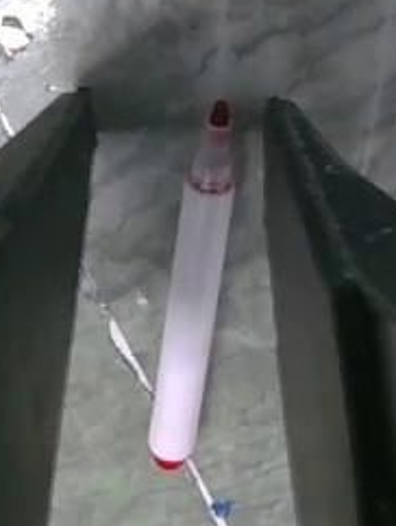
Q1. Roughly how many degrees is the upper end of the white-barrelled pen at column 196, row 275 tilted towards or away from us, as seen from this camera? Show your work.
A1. Ends: upper column 222, row 100; lower column 167, row 470
Axis, lower to upper (right, down, forward): [0.12, -0.78, -0.61]
Result: 40 degrees towards

